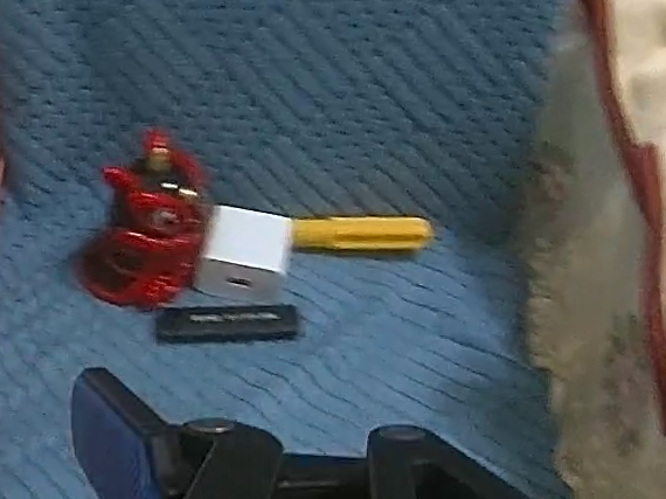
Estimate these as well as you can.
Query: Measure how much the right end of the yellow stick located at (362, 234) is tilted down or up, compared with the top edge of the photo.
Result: 1° down
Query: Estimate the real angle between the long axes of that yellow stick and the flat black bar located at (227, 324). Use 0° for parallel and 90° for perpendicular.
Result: 11°
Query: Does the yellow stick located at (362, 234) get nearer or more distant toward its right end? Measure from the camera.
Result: More distant
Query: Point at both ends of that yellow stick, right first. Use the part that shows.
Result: (430, 235) and (293, 233)
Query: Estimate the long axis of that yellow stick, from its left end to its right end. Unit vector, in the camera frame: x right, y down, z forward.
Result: [0.99, 0.03, 0.11]
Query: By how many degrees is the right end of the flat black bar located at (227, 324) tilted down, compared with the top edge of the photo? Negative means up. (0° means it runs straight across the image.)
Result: -3
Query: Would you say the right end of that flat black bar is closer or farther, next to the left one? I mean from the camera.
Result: Farther
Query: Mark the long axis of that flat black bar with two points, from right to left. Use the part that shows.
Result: (300, 320) and (153, 328)
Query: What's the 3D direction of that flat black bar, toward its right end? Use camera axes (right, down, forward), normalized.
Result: [0.96, -0.05, 0.29]
